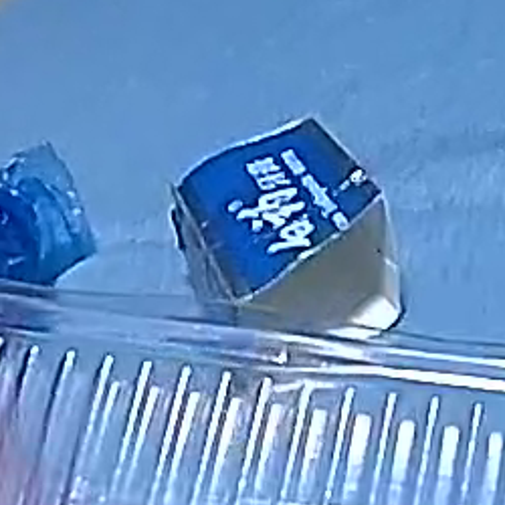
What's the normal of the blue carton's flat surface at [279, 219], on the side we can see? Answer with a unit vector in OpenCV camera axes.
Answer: (-0.39, -0.76, -0.53)
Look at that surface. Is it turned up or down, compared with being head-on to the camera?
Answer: up
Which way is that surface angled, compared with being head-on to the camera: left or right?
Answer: left
